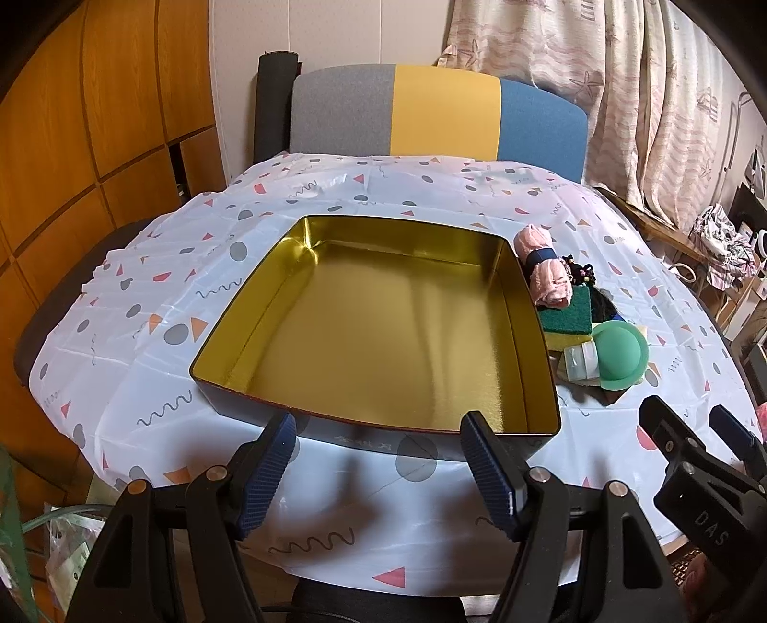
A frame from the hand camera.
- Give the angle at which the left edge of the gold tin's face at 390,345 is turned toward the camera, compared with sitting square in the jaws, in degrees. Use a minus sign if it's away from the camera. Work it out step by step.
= Normal (right, down, forward): (0.04, -0.73, -0.69)
Line between the fingertips: (1.00, 0.01, 0.03)
Result: 1
